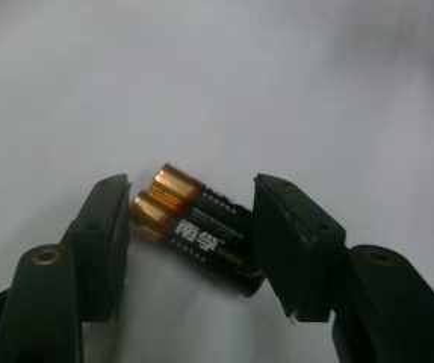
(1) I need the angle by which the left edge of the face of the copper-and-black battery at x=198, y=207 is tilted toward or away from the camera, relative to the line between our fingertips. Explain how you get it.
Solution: Normal (right, down, forward): (0.26, -0.45, -0.85)
Line between the fingertips: (0.98, 0.01, 0.17)
Result: toward by 6 degrees
